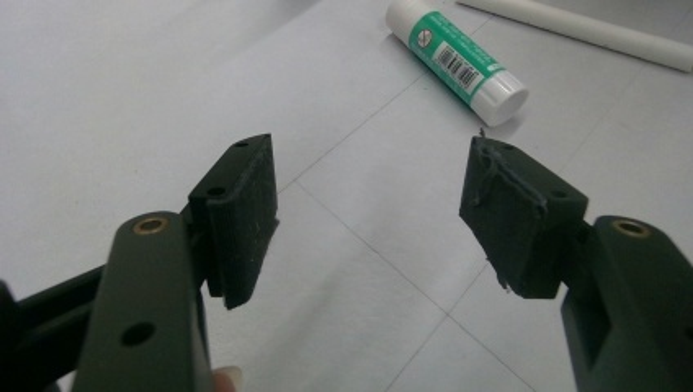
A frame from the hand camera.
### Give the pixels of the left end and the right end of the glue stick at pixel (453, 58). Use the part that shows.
(389, 6) and (516, 110)

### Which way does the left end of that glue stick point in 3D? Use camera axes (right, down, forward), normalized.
[-0.52, -0.72, 0.46]

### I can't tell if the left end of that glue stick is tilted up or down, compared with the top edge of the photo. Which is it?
up

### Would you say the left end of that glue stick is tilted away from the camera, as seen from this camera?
yes

